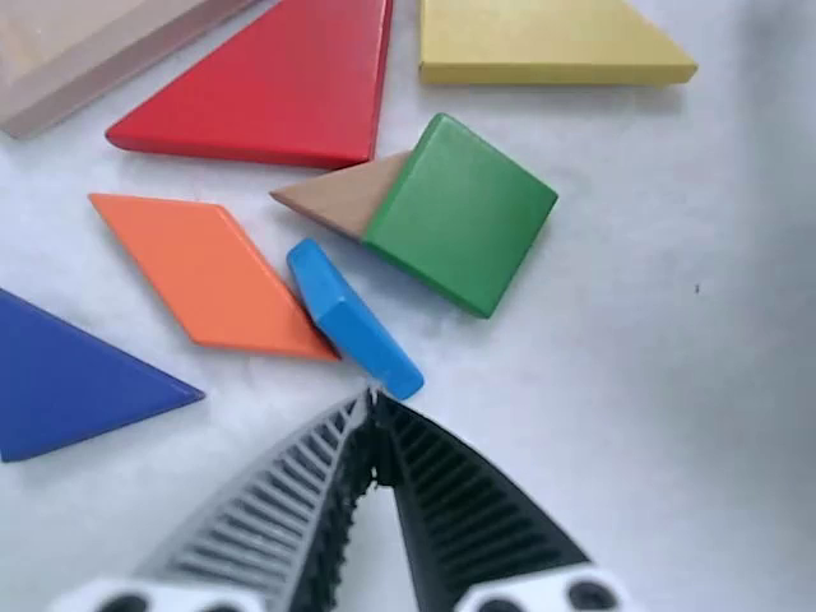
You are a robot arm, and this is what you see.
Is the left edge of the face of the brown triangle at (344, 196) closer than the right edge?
no

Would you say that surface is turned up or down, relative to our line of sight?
up

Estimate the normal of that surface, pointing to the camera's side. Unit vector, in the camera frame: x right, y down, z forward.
x=-0.08, y=-0.15, z=-0.98

